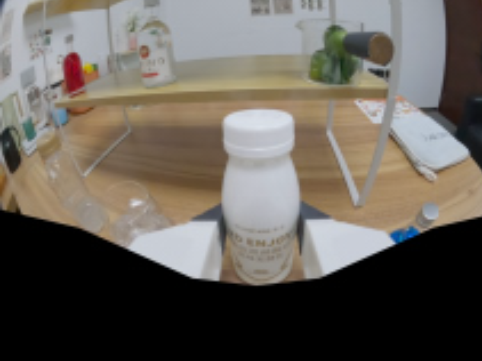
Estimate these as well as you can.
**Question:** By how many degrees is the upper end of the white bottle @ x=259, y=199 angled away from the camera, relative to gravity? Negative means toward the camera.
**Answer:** 13

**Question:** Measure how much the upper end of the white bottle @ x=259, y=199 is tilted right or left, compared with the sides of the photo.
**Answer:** 3 degrees left

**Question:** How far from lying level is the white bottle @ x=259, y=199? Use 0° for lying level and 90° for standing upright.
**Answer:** 77 degrees

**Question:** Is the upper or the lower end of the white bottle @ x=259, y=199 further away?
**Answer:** the lower end

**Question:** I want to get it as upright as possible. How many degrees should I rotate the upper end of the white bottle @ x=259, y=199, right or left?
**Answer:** turn it 1 degree left

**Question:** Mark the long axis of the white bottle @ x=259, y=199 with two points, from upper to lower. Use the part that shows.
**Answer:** x=254, y=110 and x=264, y=284

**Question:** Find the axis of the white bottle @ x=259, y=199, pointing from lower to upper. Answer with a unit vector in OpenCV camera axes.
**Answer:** [-0.08, -0.87, -0.49]

